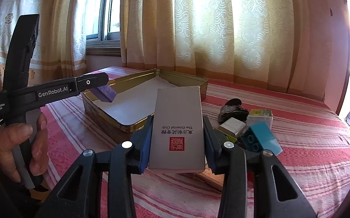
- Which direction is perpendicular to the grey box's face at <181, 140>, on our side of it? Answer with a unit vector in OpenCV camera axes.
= x=-0.08, y=-0.51, z=-0.86
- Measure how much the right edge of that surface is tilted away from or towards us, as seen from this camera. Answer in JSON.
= {"direction": "towards", "degrees": 2}
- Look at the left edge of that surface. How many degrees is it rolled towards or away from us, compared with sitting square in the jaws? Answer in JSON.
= {"direction": "away", "degrees": 4}
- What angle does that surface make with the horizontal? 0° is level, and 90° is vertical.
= 31 degrees.
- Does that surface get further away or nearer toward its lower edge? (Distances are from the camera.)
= Nearer.
